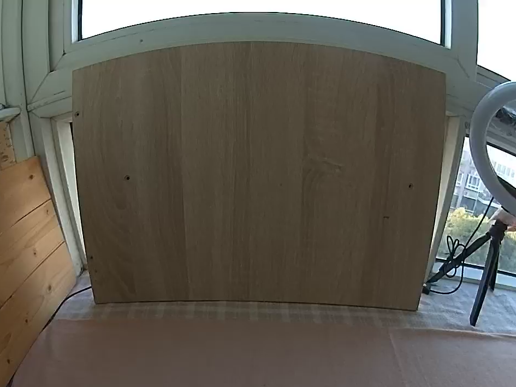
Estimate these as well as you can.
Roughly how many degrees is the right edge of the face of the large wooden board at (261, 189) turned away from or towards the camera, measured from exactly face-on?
towards by 1°
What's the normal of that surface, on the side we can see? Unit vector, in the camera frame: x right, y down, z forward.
[-0.02, 0.09, -1.00]
